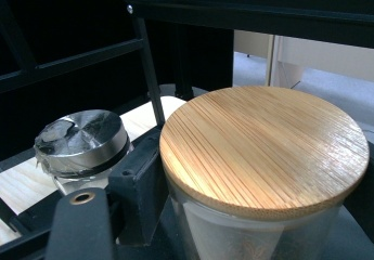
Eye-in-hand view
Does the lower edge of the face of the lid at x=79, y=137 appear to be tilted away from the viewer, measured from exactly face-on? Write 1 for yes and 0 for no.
0
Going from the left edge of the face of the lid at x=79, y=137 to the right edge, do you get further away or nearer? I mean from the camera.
Nearer.
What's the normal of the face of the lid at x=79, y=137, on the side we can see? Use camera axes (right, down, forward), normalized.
(-0.07, -0.79, -0.61)
